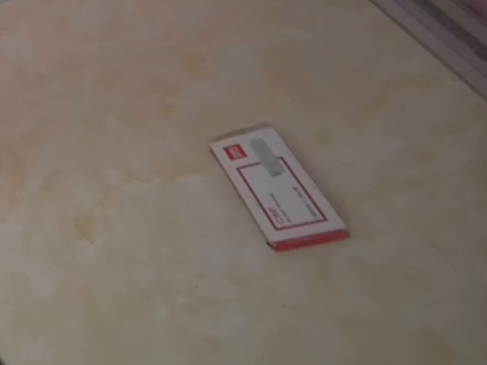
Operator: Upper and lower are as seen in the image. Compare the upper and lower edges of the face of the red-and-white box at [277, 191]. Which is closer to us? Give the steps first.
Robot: Normal (right, down, forward): x=-0.02, y=-0.46, z=-0.89
Result: lower
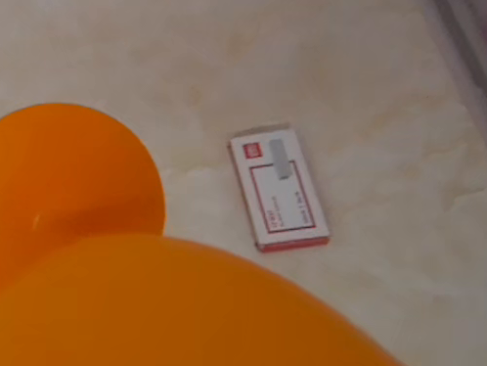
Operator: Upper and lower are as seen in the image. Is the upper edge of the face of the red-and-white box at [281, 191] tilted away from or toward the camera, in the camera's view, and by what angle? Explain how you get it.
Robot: Normal (right, down, forward): x=0.16, y=-0.42, z=-0.89
Result: away by 25°
